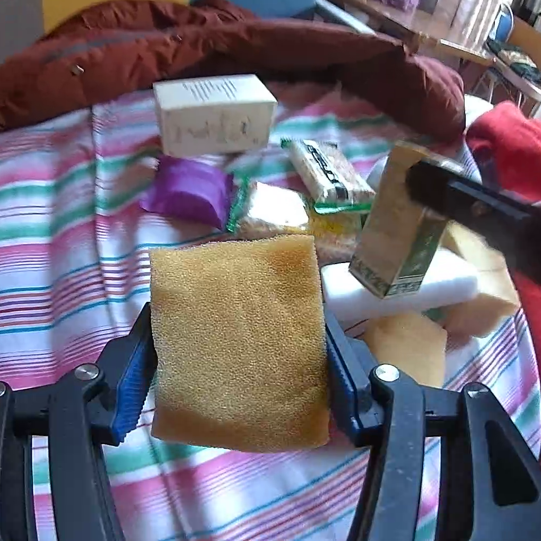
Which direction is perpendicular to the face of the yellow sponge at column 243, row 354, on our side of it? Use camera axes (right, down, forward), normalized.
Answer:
(0.07, -0.30, -0.95)
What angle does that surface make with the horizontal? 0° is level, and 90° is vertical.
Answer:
13°.
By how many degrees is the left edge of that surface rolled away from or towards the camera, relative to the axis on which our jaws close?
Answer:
Away by 3°.
